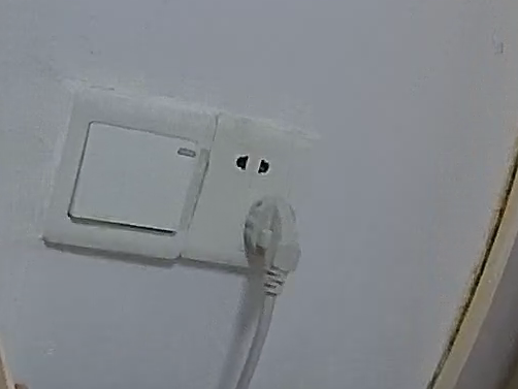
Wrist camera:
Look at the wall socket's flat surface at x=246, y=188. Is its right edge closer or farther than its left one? farther
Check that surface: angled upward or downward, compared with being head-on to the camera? down
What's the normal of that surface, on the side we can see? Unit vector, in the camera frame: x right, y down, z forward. [0.58, 0.33, -0.74]
